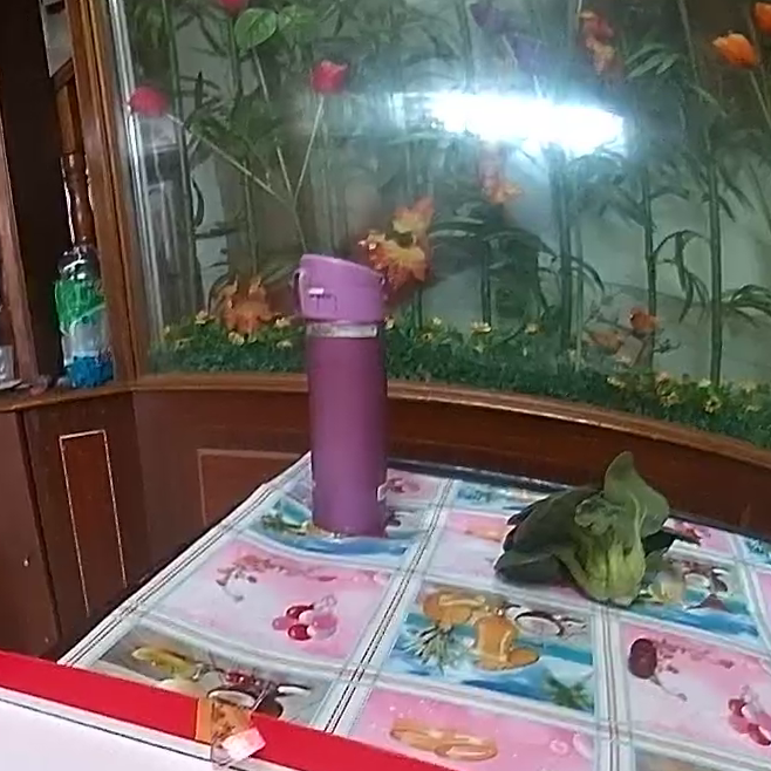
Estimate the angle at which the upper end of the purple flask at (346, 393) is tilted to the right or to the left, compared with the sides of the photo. 1° left.
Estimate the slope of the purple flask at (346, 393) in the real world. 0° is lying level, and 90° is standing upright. 87°.
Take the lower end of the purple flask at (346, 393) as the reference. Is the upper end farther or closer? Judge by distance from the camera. Closer.
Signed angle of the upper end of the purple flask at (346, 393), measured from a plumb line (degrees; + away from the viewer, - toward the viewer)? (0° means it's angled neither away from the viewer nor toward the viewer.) -2
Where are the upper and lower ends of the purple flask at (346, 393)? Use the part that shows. (341, 254) and (346, 534)
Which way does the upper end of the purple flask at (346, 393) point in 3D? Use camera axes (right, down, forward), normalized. x=0.03, y=-0.99, z=-0.17
